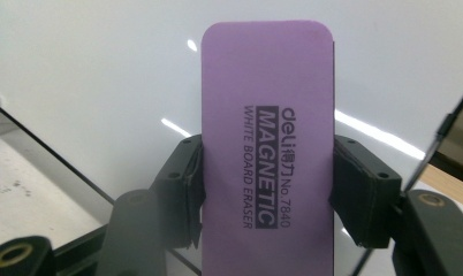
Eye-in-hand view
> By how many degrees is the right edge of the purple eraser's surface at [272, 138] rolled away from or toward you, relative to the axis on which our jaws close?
2° toward
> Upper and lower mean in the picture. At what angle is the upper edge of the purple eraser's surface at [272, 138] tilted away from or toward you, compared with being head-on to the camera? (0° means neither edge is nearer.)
6° toward
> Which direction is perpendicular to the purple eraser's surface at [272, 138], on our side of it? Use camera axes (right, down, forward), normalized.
(-0.08, 0.10, -0.99)
